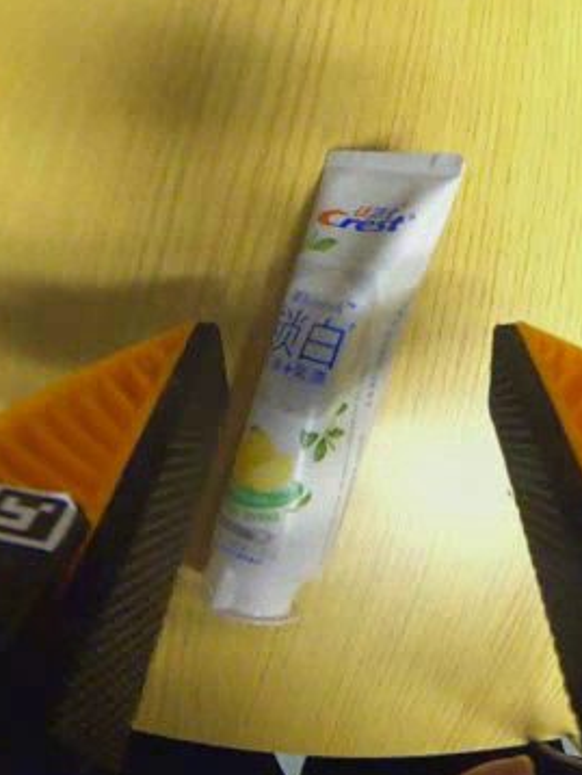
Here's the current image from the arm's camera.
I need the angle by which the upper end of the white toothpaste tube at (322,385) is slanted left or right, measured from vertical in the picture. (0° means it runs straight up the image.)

19 degrees right

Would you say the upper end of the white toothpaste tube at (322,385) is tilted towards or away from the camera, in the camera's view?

towards

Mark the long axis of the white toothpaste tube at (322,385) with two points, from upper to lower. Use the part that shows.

(400,141) and (237,618)

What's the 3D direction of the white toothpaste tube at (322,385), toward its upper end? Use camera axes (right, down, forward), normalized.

x=0.28, y=-0.95, z=-0.15

